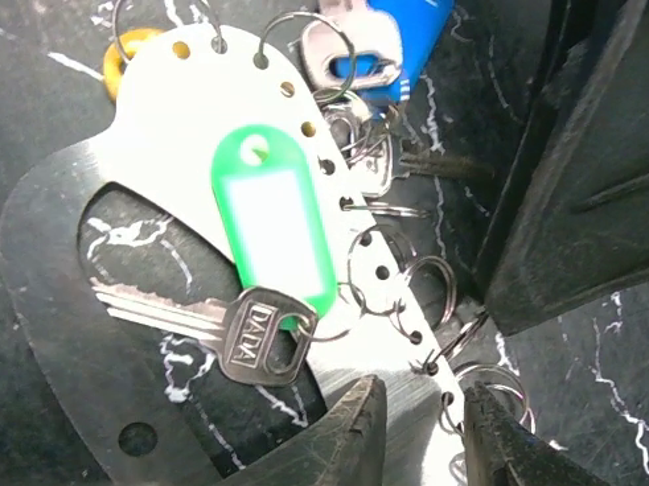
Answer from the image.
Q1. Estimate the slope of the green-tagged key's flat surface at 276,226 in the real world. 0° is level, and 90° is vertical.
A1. 2 degrees

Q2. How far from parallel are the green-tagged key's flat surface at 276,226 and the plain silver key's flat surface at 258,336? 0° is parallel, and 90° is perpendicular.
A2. 13 degrees

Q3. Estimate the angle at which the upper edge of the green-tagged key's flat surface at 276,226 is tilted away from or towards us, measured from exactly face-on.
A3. away by 9 degrees

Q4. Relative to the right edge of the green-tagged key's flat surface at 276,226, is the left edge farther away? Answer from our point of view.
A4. nope

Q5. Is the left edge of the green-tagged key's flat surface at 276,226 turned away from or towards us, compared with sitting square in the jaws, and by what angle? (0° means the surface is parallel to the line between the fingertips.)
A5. towards by 23 degrees

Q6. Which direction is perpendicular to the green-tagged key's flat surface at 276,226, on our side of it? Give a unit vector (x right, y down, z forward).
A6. x=0.22, y=-0.12, z=-0.97

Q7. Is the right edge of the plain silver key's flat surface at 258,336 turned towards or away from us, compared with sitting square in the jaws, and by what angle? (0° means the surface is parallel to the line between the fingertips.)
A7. away by 23 degrees

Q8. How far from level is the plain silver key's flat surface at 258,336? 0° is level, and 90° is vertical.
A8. 13 degrees

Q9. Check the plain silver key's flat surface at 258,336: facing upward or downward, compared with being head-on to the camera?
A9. down

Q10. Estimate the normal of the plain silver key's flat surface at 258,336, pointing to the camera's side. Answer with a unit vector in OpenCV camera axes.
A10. x=0.22, y=0.10, z=-0.97

